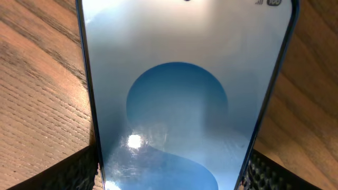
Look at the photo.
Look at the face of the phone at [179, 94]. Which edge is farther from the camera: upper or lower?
lower

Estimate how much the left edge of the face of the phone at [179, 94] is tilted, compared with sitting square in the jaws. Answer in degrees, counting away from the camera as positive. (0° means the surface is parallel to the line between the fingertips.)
1

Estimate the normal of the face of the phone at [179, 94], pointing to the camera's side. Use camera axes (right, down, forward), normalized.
(-0.03, 0.38, -0.92)

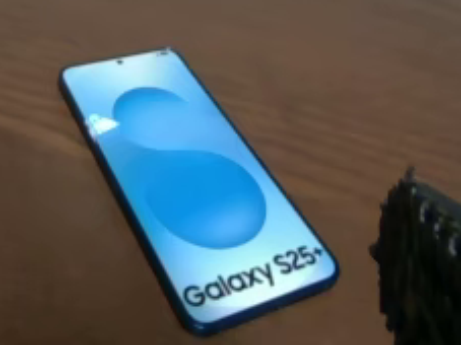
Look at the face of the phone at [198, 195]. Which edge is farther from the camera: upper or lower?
upper

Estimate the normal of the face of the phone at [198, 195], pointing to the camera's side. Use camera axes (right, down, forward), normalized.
(0.23, -0.66, -0.72)

